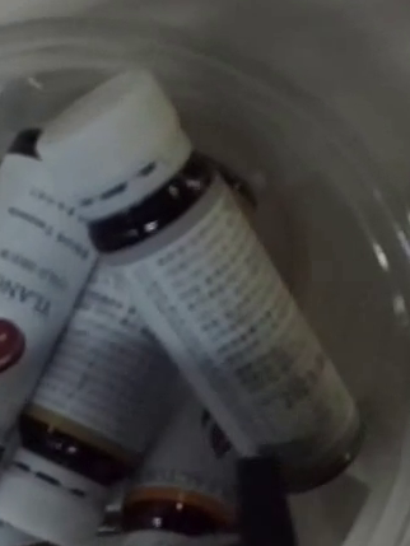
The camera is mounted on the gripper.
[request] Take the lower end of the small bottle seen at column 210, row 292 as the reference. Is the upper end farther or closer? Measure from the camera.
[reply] closer
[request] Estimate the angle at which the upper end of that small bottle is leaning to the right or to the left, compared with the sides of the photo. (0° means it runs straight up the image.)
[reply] 36 deg left
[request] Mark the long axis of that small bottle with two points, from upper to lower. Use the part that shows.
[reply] column 74, row 102 and column 340, row 472
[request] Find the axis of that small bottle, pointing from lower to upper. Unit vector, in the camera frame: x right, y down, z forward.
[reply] (-0.57, -0.79, -0.22)
